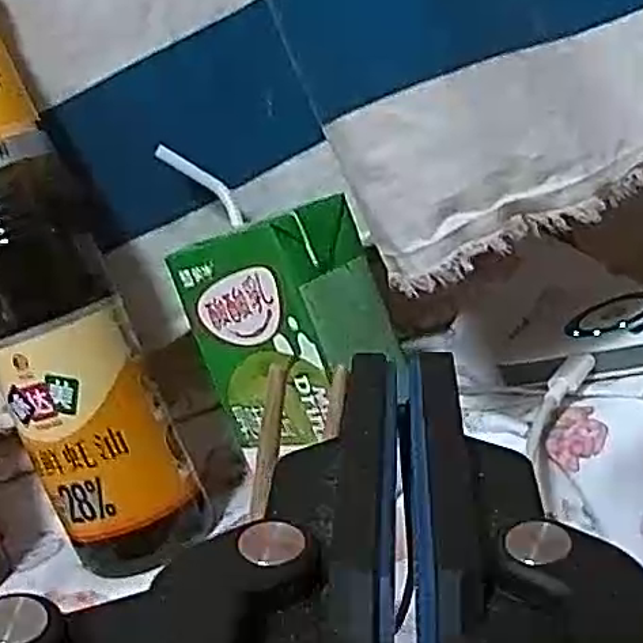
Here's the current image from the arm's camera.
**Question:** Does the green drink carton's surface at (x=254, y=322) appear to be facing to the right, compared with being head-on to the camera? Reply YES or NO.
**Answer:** NO

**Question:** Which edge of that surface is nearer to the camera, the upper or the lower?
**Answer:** upper

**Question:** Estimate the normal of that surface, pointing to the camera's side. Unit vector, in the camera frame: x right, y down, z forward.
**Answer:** x=-0.62, y=0.36, z=-0.70

